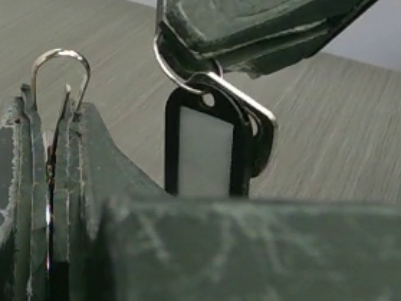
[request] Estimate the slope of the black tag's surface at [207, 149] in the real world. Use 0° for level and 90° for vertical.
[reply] 83 degrees.
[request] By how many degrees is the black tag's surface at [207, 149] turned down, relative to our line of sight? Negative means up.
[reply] 25
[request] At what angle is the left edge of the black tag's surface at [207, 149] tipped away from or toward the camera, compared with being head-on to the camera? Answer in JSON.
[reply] {"direction": "away", "degrees": 32}
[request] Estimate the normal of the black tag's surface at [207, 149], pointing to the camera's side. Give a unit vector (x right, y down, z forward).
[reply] [-0.50, 0.37, -0.78]
